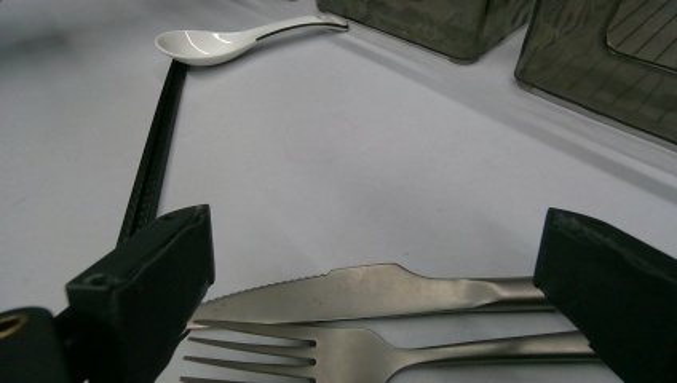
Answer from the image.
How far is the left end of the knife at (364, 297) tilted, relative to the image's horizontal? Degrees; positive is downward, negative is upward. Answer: 3
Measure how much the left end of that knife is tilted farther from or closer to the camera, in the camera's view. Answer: 4 degrees farther
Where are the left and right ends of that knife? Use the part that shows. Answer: (190, 305) and (549, 287)
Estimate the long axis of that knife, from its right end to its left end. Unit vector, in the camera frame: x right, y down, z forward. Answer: x=-0.99, y=0.08, z=0.10
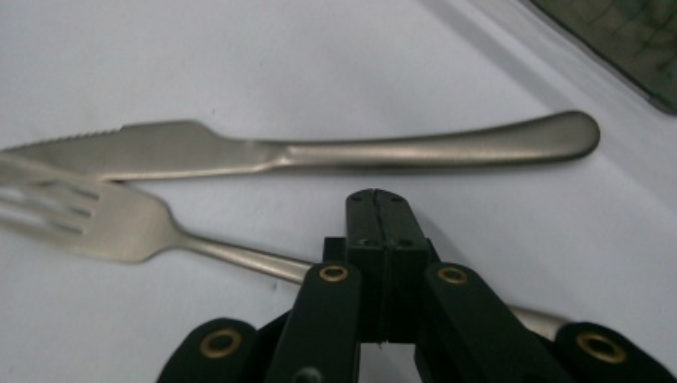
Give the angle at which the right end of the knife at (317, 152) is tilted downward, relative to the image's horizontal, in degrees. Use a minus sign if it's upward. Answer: -1
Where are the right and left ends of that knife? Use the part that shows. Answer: (598, 149) and (8, 156)
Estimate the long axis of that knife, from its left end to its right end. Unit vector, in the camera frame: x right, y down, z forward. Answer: x=1.00, y=-0.01, z=-0.01
